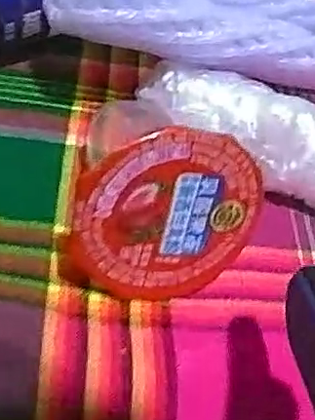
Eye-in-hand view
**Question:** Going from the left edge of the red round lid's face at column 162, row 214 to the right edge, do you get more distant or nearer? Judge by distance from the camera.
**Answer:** more distant

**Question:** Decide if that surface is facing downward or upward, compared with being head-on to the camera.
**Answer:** down

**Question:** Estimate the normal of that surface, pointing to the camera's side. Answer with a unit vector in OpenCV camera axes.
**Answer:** (0.31, 0.54, -0.78)

